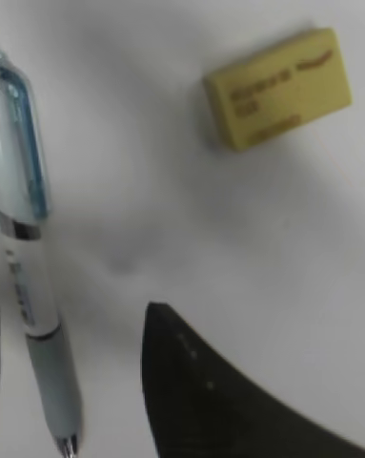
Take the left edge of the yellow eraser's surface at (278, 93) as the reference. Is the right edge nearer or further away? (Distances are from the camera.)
Further away
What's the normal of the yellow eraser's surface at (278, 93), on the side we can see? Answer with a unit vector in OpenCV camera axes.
x=0.25, y=0.27, z=-0.93
